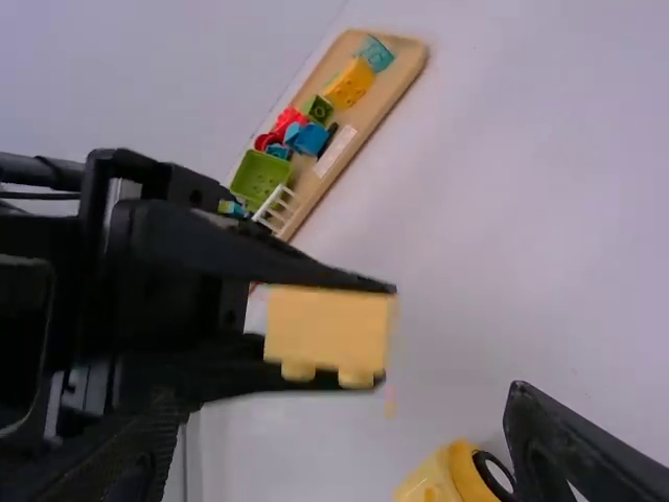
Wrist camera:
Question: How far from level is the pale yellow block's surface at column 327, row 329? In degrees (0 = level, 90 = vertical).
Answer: 43°

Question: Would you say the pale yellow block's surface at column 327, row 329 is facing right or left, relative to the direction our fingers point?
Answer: Left

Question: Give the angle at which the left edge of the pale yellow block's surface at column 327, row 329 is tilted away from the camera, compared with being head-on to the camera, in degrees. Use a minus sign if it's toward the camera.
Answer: 12

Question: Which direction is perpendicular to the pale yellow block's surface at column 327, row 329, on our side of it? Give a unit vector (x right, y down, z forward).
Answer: (-0.20, -0.14, -0.97)

